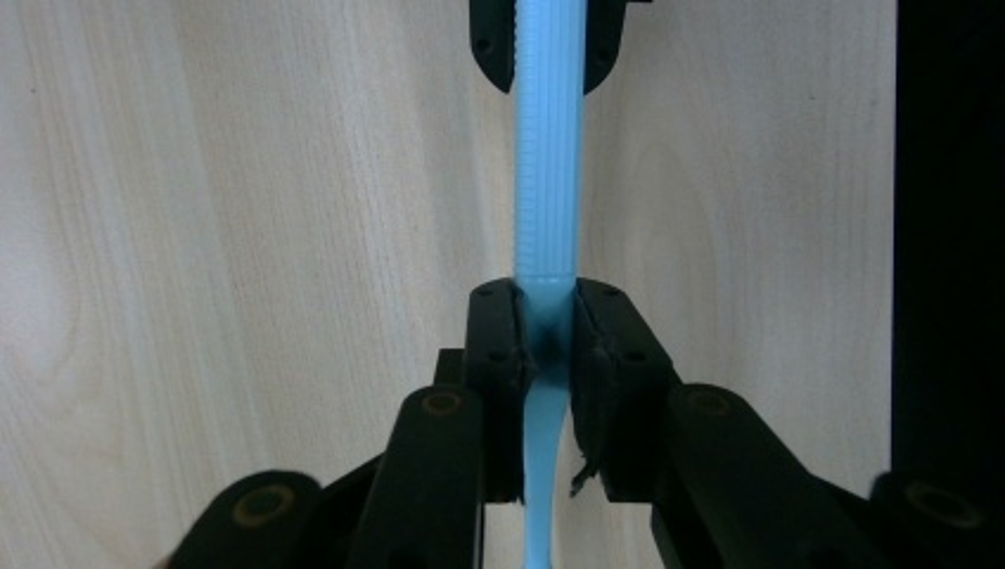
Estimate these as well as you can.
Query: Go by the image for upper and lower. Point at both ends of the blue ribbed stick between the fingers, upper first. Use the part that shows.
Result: column 551, row 0 and column 539, row 568
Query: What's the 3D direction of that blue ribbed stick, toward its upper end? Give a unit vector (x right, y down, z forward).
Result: x=0.00, y=-0.96, z=-0.28
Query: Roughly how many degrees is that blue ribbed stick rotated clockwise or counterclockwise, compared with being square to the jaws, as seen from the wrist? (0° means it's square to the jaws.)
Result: 0°.
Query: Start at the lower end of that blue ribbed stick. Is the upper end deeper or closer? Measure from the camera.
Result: Closer.
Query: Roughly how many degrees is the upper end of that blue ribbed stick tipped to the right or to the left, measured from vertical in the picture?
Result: 1° right.
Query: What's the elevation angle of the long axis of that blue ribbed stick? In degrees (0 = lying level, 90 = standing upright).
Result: 5°.
